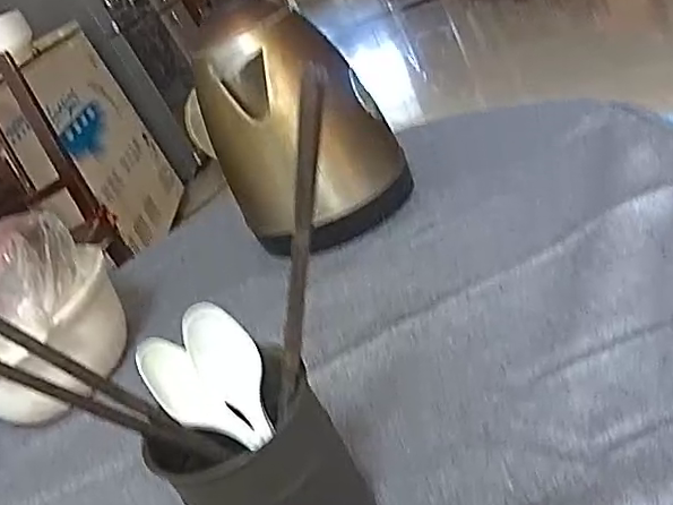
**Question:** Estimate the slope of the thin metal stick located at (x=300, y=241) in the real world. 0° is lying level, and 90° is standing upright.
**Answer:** 56 degrees

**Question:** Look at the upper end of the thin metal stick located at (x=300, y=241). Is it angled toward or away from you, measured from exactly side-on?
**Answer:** toward

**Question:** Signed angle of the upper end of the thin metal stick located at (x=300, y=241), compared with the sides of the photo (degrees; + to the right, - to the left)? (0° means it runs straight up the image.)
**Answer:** 4

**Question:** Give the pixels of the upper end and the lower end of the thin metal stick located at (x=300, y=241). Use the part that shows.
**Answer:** (x=313, y=63) and (x=286, y=419)

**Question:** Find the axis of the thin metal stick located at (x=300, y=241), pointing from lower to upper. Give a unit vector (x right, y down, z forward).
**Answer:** [0.09, -0.98, -0.19]

